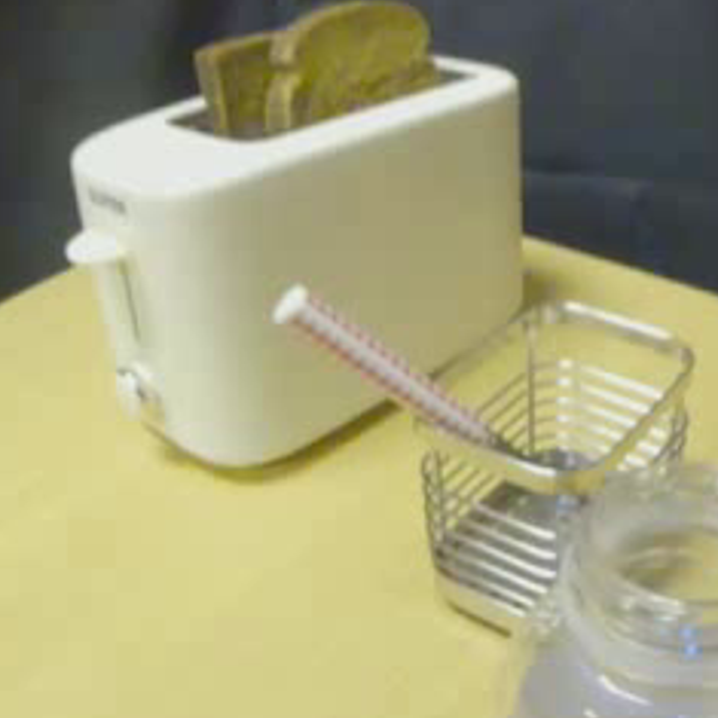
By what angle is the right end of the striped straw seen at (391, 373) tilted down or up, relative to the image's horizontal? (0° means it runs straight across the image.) Down by 36°.
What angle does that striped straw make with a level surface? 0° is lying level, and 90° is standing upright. 48°.
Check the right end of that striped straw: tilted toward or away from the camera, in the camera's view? Away.
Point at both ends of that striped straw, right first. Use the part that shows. (501, 451) and (282, 294)
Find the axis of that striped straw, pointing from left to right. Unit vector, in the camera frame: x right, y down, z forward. [0.76, 0.62, 0.21]
